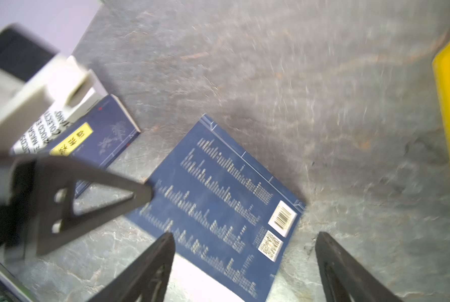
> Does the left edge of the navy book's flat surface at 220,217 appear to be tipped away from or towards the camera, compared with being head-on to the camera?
Towards
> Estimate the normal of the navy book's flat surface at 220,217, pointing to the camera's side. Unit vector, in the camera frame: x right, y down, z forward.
x=0.26, y=-0.20, z=-0.94
